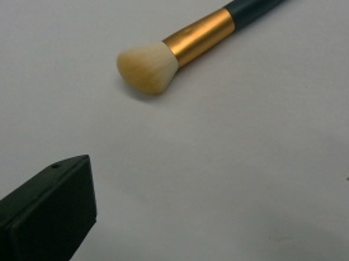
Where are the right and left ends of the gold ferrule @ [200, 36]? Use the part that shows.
[232, 17] and [171, 54]
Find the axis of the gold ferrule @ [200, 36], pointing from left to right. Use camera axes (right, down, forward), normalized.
x=0.82, y=-0.55, z=0.12
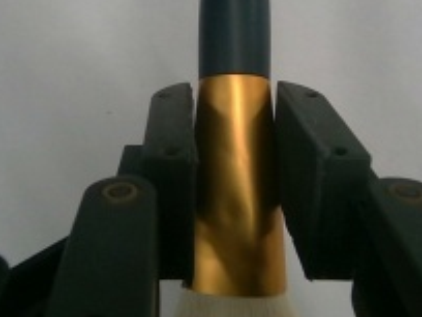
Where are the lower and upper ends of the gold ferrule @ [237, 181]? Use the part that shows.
[245, 295] and [229, 76]
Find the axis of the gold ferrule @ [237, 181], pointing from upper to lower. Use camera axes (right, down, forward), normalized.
x=0.06, y=0.99, z=-0.09
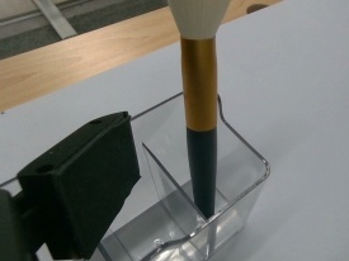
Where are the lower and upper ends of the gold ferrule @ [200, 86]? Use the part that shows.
[202, 130] and [197, 38]
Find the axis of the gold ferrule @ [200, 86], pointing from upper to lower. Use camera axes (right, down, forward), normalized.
x=0.09, y=0.87, z=0.48
